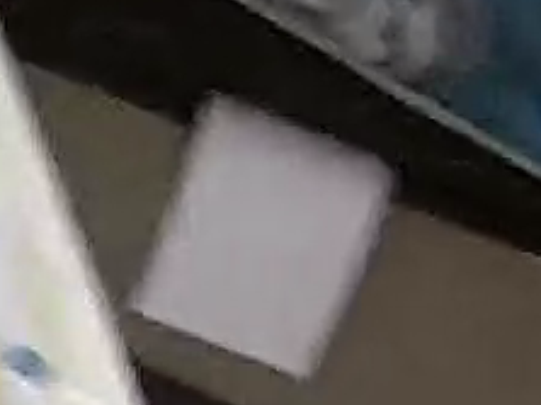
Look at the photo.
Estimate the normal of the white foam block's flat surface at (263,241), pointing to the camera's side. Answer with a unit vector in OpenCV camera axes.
(-0.09, 0.49, -0.87)
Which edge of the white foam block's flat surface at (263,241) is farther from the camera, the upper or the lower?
The lower edge.
